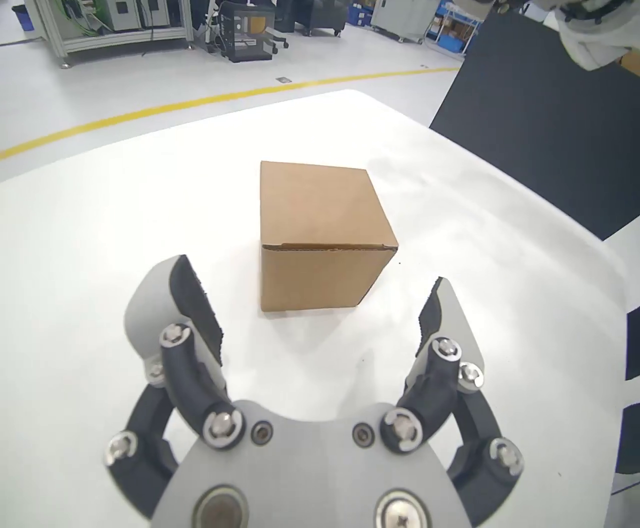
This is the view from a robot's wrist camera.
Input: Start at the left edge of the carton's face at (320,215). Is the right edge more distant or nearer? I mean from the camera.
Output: More distant.
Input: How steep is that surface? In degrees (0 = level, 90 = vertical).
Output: 1 deg.
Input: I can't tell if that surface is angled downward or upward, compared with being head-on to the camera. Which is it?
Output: Up.
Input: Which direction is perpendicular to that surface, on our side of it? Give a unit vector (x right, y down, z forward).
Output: (0.20, -0.55, -0.81)
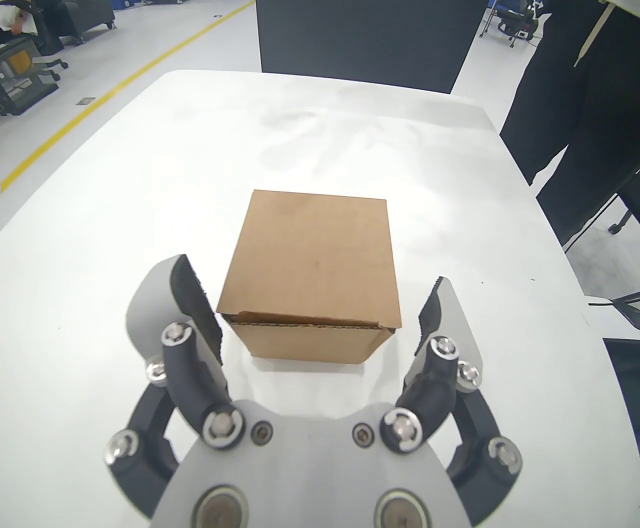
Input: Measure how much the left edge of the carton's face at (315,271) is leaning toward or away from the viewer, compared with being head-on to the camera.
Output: Toward by 4 deg.
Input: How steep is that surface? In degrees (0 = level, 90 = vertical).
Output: 1 deg.
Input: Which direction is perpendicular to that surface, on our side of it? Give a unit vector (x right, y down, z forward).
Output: (0.07, -0.54, -0.84)
